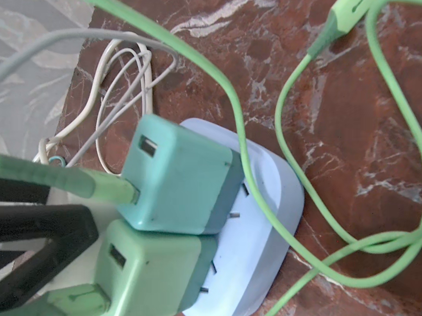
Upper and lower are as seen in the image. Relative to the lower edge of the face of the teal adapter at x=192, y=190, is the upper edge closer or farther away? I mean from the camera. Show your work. Normal (right, down, forward): [0.52, 0.34, -0.78]
Result: closer
